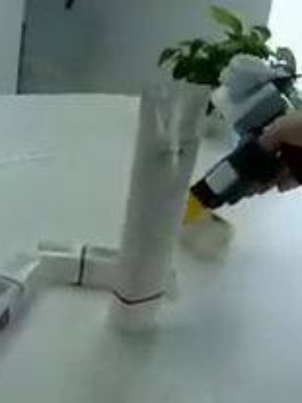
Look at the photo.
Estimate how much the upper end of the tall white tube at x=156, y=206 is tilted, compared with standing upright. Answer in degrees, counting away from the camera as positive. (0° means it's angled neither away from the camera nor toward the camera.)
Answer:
1
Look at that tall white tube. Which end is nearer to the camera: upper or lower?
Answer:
upper
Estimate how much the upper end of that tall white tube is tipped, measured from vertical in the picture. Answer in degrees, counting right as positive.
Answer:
10
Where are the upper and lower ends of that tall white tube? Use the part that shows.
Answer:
x=176, y=80 and x=132, y=331
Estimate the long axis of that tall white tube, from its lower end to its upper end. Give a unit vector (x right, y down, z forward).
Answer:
[0.16, -0.93, -0.34]
